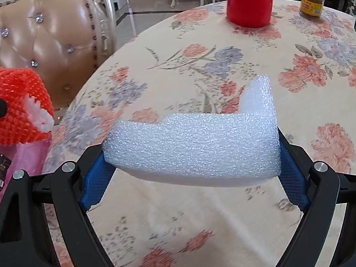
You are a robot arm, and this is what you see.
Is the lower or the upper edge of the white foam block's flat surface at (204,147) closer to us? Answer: lower
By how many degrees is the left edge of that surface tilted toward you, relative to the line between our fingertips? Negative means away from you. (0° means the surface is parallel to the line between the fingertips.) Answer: -7
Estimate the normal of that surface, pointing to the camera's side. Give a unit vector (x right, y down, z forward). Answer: x=-0.19, y=-0.37, z=-0.91
